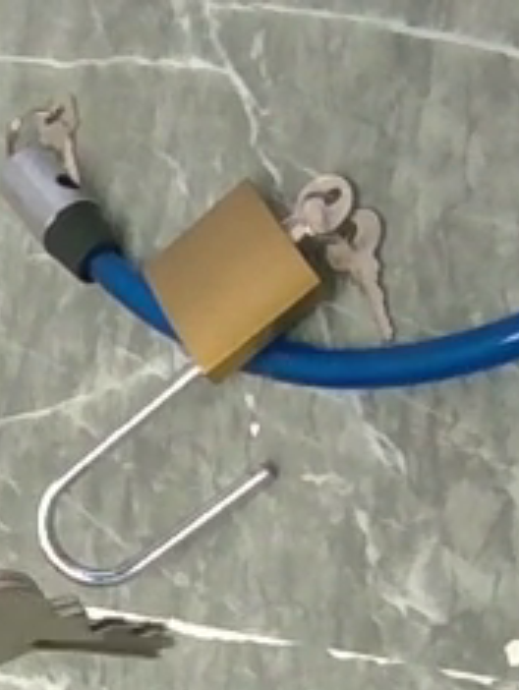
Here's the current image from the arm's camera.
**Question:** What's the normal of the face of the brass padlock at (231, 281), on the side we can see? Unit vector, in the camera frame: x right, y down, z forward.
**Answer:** (-0.47, -0.42, -0.78)

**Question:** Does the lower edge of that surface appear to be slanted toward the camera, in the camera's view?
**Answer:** Yes.

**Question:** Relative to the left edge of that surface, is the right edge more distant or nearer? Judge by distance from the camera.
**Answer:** Nearer.

